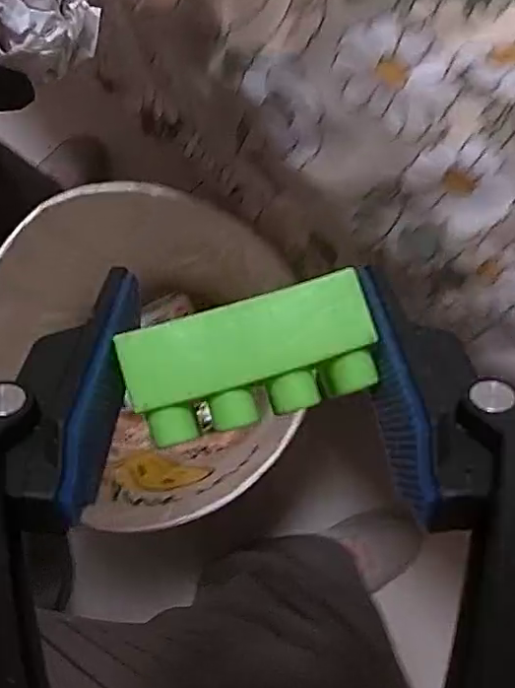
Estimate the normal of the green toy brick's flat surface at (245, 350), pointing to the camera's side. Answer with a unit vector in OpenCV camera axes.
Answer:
[-0.02, -0.10, -0.99]
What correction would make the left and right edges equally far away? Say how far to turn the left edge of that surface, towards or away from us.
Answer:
Turn it 2 deg towards us
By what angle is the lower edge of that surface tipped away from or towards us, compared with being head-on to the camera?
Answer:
5 deg towards
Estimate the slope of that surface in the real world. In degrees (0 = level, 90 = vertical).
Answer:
4 deg
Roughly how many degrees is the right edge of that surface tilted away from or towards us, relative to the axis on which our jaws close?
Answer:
3 deg towards
